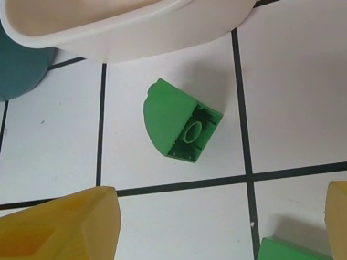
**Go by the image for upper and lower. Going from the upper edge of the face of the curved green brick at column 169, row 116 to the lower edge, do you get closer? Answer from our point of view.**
yes

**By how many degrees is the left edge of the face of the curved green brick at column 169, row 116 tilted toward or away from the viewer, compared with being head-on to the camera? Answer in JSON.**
{"direction": "away", "degrees": 32}

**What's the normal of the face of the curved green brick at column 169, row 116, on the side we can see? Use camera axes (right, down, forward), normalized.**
x=-0.50, y=-0.19, z=-0.84

